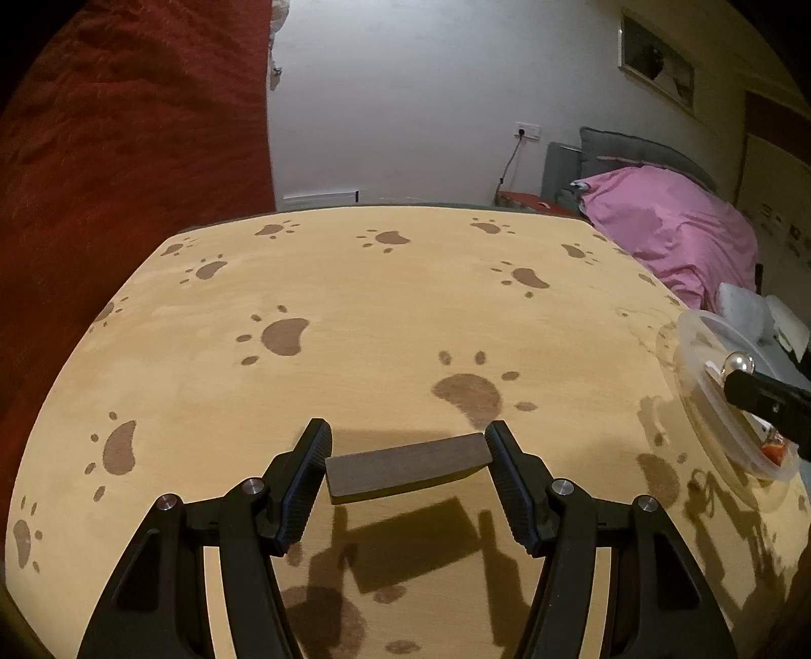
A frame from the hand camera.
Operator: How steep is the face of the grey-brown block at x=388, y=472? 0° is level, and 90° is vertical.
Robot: 13 degrees.
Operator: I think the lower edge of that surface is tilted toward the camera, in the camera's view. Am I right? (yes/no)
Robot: Yes.
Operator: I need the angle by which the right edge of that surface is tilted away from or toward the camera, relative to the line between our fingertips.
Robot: 7 degrees away.
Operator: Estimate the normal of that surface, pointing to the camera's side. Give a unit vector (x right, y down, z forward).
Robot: (0.14, -0.61, -0.78)
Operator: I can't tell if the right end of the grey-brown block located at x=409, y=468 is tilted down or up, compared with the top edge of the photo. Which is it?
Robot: Up.
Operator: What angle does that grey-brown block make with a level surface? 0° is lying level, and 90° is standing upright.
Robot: 3 degrees.
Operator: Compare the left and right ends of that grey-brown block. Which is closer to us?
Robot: Left.
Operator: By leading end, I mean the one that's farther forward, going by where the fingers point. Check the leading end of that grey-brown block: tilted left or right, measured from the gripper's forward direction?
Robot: Right.
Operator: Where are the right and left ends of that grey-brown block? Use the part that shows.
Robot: x=489, y=449 and x=327, y=482
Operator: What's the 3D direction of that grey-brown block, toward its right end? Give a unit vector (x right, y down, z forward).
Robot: (0.96, -0.09, 0.26)
